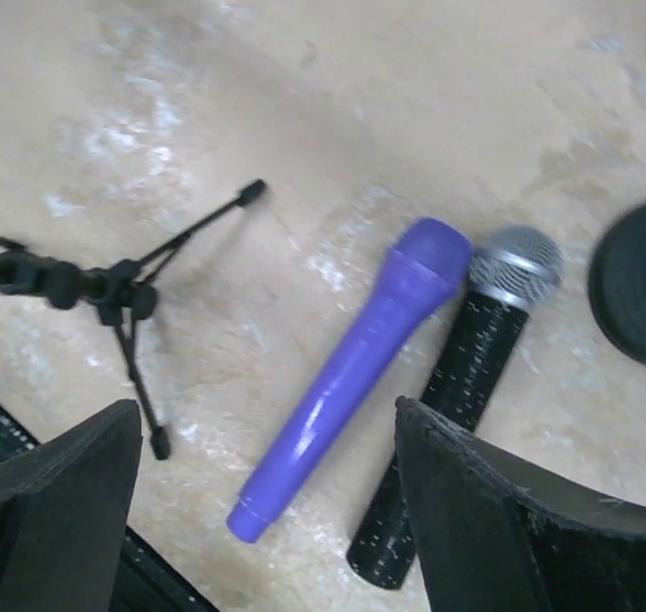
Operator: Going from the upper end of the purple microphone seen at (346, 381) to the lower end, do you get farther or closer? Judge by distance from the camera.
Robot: Farther
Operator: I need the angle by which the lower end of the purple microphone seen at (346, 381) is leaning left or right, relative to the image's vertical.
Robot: 35° left
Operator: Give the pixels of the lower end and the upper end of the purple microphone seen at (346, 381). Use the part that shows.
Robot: (237, 536) and (452, 228)
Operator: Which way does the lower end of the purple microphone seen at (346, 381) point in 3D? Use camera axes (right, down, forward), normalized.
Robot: x=-0.56, y=0.83, z=0.09
